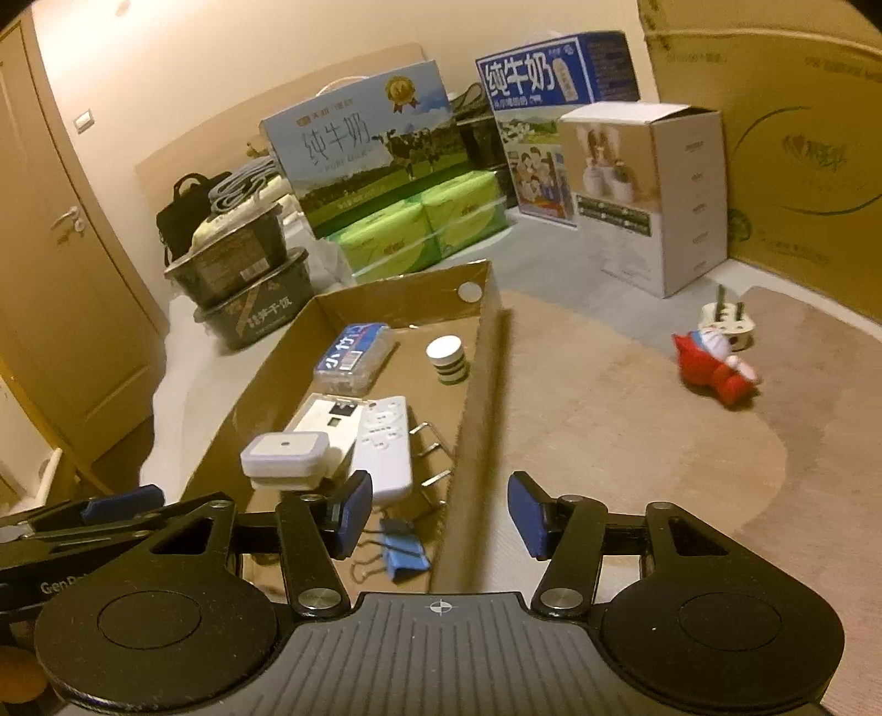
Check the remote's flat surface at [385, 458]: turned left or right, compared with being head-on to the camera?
Left.
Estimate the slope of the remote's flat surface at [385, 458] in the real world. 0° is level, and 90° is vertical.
18°.
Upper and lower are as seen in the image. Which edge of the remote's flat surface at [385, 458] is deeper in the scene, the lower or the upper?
Upper.
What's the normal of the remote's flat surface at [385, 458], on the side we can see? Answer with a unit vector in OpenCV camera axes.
[-0.23, -0.92, -0.32]
